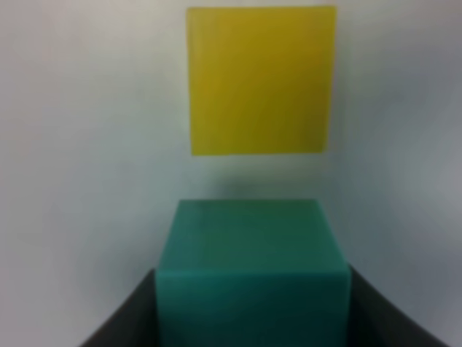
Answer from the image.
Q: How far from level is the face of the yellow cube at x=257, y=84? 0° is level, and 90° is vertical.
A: 2 degrees
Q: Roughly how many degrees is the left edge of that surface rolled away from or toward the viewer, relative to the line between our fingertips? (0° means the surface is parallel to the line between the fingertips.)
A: 2 degrees toward
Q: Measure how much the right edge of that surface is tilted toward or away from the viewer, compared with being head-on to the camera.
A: 7 degrees away
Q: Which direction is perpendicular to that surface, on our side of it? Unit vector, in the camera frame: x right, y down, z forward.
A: [0.06, 0.28, -0.96]
